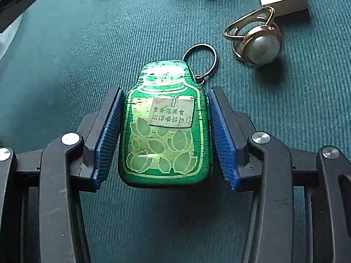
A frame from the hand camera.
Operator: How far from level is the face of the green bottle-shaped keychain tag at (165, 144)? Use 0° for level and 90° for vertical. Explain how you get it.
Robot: Normal (right, down, forward): x=-0.03, y=-0.15, z=-0.99
Up: x=-0.44, y=-0.19, z=-0.88
Result: 24°
